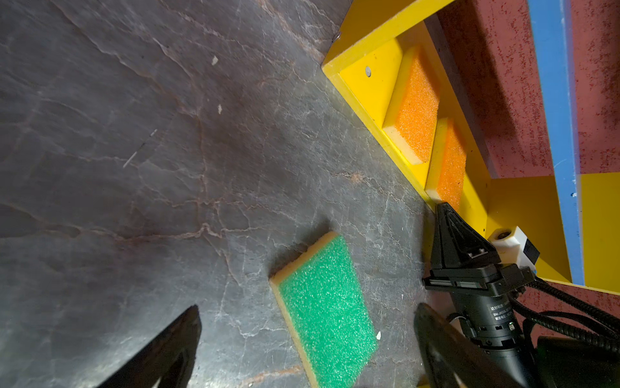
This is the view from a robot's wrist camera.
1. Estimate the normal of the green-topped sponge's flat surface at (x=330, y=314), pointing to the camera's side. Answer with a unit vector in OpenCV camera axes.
x=0.63, y=-0.01, z=-0.78
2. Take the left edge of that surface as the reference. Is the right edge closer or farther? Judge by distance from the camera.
Farther.
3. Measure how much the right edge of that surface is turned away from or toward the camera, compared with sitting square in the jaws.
38° away from the camera.
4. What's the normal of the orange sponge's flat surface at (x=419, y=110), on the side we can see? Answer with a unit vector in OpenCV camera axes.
x=0.62, y=-0.02, z=-0.79
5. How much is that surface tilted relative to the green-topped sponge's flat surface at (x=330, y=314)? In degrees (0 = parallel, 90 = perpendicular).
1°.
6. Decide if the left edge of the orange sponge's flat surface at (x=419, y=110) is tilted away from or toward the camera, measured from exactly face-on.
Toward the camera.
